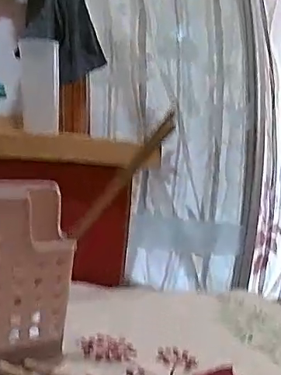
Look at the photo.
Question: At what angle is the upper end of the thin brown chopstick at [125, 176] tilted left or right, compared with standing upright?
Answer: right by 36 degrees

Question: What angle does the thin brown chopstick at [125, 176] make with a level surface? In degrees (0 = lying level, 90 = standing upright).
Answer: 54 degrees

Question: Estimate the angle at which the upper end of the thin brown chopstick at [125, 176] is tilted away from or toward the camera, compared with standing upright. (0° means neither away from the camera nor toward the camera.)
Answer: 0 degrees

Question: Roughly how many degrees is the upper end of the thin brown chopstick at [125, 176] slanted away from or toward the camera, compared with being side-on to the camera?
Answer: toward by 3 degrees

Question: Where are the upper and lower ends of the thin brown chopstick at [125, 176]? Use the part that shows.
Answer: [177, 113] and [72, 238]

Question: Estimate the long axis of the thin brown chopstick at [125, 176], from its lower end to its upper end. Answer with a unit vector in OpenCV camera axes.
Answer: (0.67, -0.74, -0.05)

